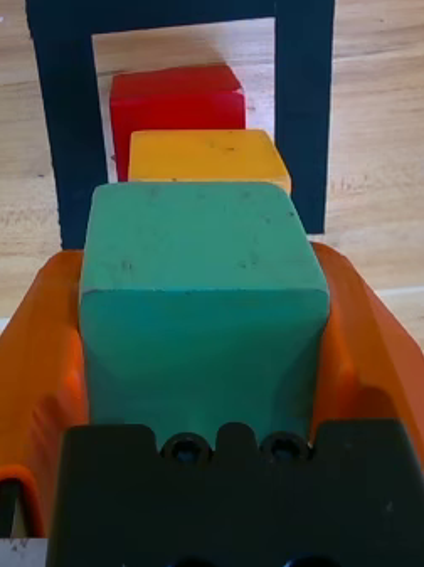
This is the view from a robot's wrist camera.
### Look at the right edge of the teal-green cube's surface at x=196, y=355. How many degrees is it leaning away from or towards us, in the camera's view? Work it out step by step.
Normal (right, down, forward): [0.08, 0.55, -0.83]
Result: 4 degrees away

